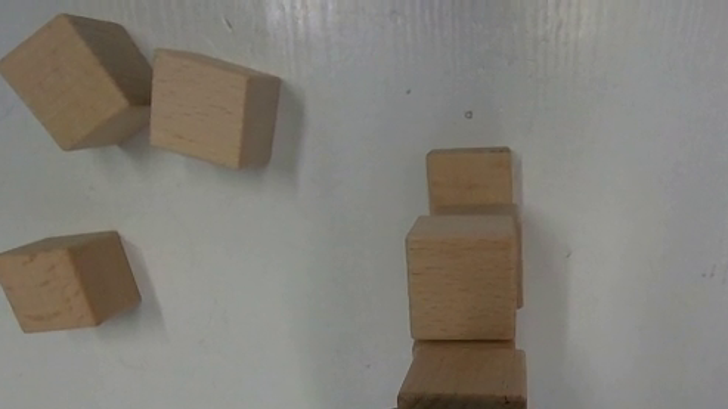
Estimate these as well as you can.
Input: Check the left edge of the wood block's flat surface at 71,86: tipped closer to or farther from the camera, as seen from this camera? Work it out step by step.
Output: Normal (right, down, forward): x=-0.18, y=0.17, z=-0.97
Result: farther from the camera
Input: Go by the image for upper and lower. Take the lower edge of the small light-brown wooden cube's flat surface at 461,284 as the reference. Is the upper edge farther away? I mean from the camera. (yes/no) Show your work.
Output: Normal (right, down, forward): x=-0.22, y=0.15, z=-0.96
Result: no
